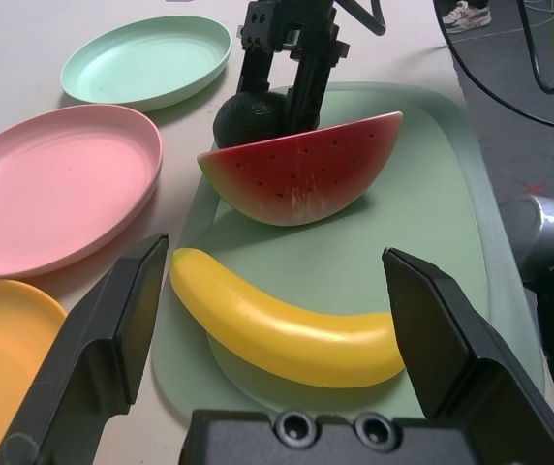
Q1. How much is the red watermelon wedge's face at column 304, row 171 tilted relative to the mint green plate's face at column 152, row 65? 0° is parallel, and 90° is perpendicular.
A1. 75 degrees

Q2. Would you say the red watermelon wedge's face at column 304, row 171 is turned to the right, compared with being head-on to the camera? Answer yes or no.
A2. yes

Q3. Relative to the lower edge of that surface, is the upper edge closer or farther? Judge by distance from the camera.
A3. closer

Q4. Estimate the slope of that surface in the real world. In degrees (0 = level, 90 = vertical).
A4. 77 degrees

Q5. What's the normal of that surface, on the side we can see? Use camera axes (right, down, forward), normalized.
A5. (0.16, 0.58, -0.80)

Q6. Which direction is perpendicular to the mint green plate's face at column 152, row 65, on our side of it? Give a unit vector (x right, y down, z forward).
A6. (-0.09, -0.60, -0.79)

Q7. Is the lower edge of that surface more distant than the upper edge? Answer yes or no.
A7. no

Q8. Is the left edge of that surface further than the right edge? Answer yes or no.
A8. yes

